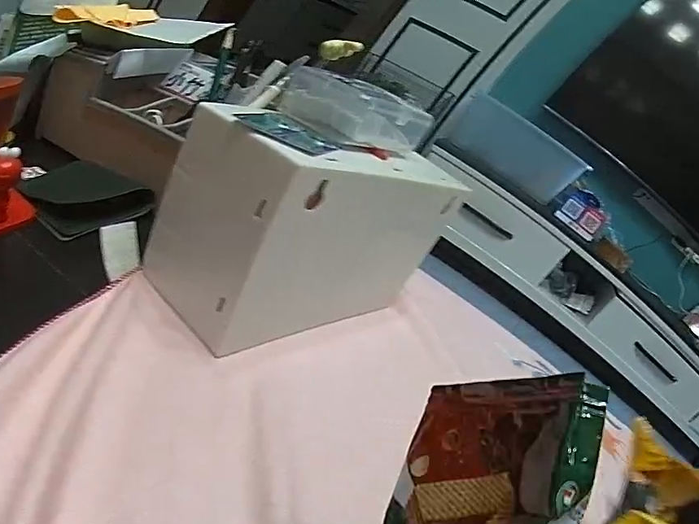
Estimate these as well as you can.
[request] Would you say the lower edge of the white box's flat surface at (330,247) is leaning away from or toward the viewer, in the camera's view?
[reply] away from the viewer
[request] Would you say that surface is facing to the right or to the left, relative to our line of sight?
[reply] to the right
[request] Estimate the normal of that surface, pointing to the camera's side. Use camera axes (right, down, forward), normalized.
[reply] (0.67, 0.57, -0.48)
